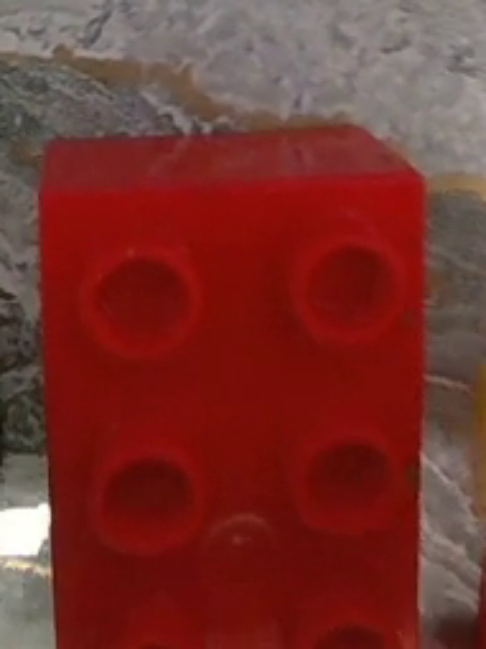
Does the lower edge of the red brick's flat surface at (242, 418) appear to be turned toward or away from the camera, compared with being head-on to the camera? Away.
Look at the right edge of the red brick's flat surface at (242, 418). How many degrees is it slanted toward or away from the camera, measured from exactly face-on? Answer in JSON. {"direction": "away", "degrees": 9}
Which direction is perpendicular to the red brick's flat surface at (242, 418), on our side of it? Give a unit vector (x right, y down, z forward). [0.13, 0.38, -0.92]
